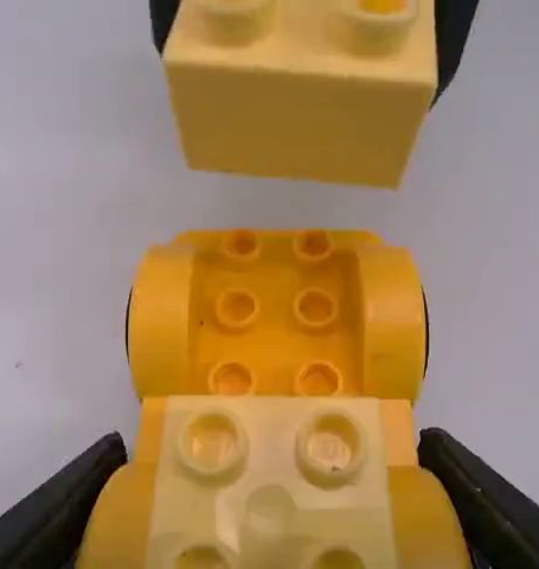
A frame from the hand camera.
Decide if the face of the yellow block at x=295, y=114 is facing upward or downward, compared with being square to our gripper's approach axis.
down
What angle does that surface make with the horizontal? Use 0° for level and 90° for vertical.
85 degrees
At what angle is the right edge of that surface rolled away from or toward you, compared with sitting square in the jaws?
7 degrees toward
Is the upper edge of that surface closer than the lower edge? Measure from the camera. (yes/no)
yes
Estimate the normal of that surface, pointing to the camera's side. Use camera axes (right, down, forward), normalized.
x=-0.12, y=0.87, z=-0.48
